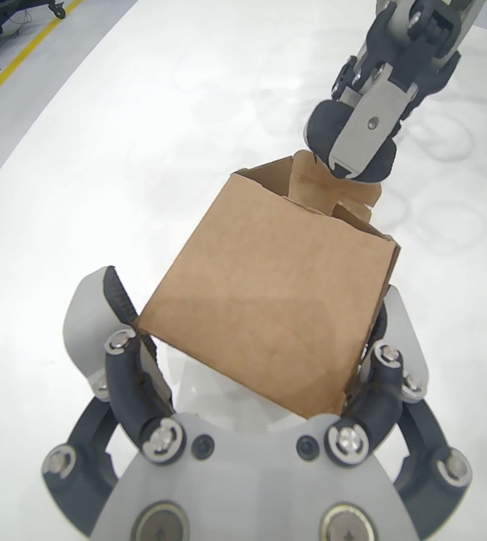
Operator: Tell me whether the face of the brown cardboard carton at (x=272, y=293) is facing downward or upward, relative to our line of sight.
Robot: Up
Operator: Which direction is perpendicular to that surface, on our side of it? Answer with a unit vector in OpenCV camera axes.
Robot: [-0.04, -0.40, -0.92]
